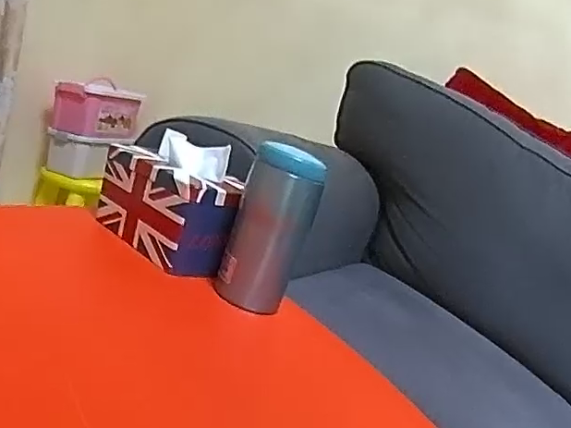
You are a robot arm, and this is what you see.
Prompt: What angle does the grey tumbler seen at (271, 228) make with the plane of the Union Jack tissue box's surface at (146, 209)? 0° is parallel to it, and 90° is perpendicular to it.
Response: 1 degree

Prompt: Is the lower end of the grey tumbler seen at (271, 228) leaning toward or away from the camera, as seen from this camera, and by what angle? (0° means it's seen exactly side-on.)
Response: 13 degrees away

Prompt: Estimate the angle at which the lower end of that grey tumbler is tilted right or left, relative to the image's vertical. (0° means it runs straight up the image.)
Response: 20 degrees left

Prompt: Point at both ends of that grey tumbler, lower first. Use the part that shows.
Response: (241, 307) and (299, 148)

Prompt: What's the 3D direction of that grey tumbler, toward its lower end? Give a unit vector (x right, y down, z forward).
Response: [-0.36, 0.91, 0.19]

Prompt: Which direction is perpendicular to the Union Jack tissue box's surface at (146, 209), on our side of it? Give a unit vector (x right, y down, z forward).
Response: [-0.67, -0.10, -0.73]

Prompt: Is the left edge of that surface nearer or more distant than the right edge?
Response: More distant

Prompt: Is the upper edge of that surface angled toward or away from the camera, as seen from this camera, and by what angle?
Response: 5 degrees away

